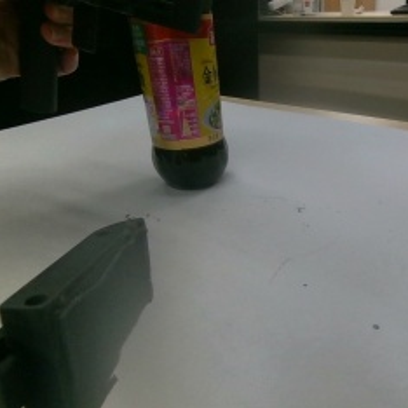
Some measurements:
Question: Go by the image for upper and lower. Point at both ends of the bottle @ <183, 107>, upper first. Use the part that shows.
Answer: <170, 16> and <196, 189>

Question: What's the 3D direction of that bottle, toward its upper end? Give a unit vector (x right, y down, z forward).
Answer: x=-0.12, y=-0.88, z=-0.46

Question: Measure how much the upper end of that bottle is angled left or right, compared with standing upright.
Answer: 0°

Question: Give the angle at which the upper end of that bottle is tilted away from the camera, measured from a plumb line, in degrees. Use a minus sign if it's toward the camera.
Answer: 0

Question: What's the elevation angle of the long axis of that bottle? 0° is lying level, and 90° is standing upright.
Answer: 89°

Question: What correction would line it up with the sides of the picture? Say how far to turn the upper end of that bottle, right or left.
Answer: turn it 8° right

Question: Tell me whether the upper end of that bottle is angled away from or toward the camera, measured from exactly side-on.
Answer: toward

